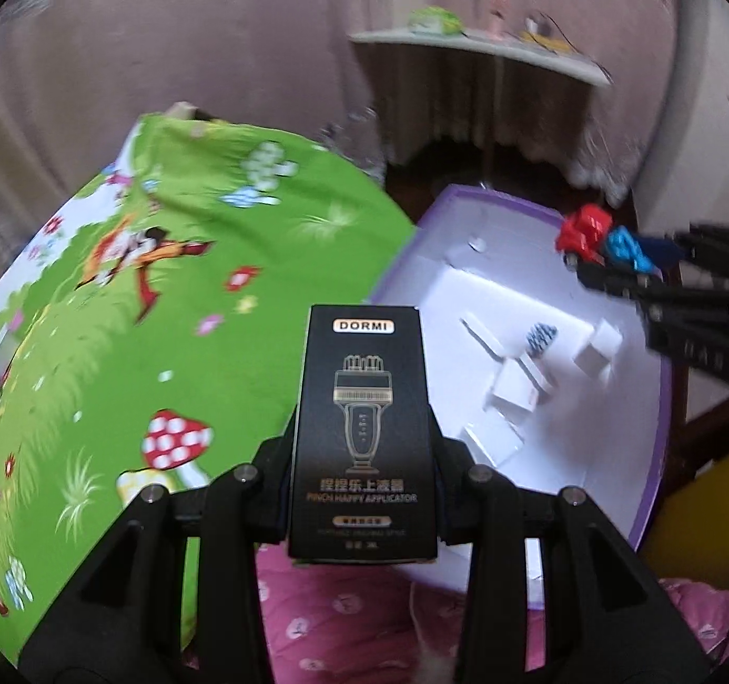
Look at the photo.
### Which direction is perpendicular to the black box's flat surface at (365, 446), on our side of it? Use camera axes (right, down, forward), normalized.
x=0.03, y=-0.54, z=-0.84

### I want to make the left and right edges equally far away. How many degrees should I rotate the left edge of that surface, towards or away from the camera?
Turn it away from the camera by 2 degrees.

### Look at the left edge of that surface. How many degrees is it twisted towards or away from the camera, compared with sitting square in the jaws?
Towards the camera by 1 degree.

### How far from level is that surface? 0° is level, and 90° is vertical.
8 degrees.

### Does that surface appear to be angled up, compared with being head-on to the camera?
Yes.

